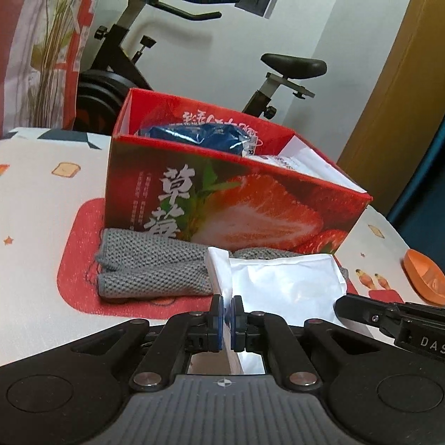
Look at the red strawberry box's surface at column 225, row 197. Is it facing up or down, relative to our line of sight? down
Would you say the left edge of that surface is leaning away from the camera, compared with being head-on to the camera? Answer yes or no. no
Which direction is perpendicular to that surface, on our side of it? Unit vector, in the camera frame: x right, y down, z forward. x=0.24, y=0.61, z=-0.76
